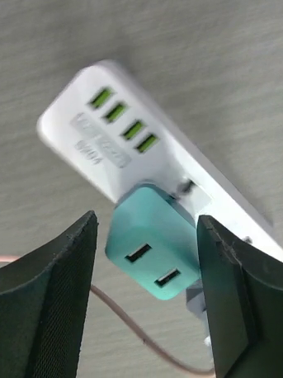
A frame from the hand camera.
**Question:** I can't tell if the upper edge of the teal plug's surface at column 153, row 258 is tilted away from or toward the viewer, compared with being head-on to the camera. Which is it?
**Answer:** toward

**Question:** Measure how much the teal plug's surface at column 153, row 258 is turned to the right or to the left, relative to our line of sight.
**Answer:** right by 5°

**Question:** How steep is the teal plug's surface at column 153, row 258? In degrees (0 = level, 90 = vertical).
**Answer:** 7°

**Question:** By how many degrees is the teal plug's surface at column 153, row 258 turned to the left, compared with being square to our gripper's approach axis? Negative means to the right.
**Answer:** -4

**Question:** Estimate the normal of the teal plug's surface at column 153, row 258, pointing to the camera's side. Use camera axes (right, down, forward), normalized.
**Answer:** (0.03, 0.49, -0.87)

